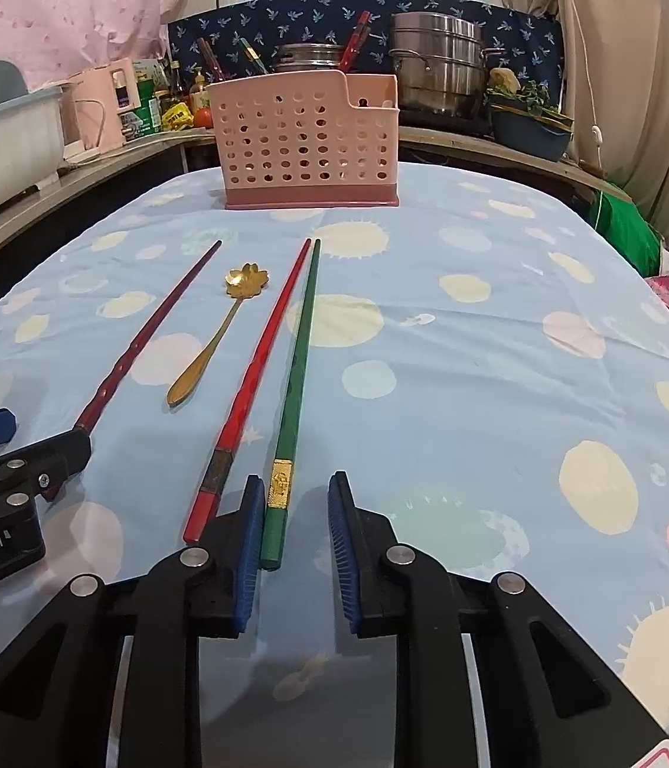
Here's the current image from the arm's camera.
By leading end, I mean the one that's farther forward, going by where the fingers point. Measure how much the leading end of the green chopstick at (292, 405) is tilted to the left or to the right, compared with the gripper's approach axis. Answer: To the right by 7 degrees
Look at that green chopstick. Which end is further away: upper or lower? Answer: The upper end
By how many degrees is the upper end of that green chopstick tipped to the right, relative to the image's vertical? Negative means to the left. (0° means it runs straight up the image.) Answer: 9
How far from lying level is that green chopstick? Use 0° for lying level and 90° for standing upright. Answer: 1 degree
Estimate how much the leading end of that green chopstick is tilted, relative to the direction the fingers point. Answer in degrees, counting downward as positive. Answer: -32
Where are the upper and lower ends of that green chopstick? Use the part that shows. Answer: (317, 239) and (268, 570)
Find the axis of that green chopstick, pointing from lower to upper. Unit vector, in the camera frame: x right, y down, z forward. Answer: (0.03, -0.70, 0.71)
